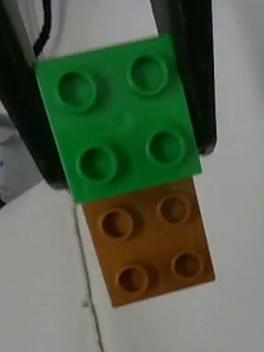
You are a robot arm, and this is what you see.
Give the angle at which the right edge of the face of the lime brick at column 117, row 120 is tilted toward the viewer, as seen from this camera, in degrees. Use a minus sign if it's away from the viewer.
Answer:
-2
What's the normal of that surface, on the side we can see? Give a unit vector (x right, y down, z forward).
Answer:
x=0.07, y=0.03, z=-1.00
